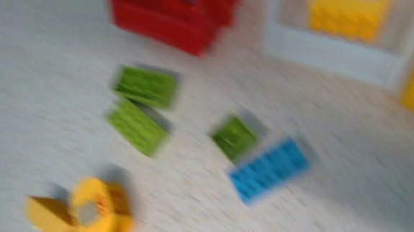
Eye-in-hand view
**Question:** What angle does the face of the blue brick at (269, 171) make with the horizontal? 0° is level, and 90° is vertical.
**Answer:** 2°

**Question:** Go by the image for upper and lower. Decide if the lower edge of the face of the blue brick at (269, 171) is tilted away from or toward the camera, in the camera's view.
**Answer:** toward the camera

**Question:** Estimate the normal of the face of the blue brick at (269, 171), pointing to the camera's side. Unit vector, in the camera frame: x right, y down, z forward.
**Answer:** (-0.33, -0.38, -0.86)

